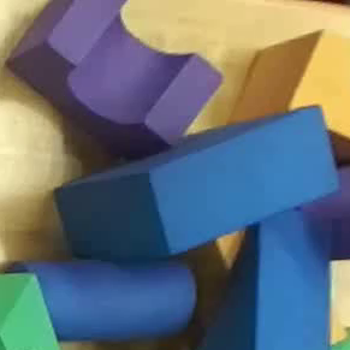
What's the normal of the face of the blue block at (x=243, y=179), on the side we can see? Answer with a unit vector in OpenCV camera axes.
[0.55, -0.15, -0.82]
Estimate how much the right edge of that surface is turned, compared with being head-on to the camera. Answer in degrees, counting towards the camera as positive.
-37
